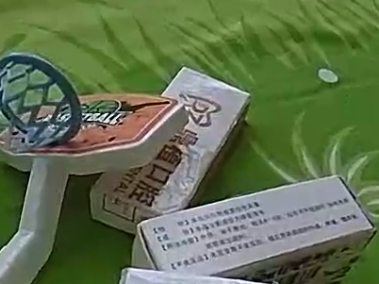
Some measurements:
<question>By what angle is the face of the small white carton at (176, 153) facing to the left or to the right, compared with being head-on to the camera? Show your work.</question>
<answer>Normal (right, down, forward): x=0.16, y=-0.69, z=-0.70
Result: right by 11 degrees</answer>
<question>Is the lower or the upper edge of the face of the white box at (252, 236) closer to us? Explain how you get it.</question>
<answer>Normal (right, down, forward): x=0.12, y=-0.73, z=-0.68
Result: lower</answer>
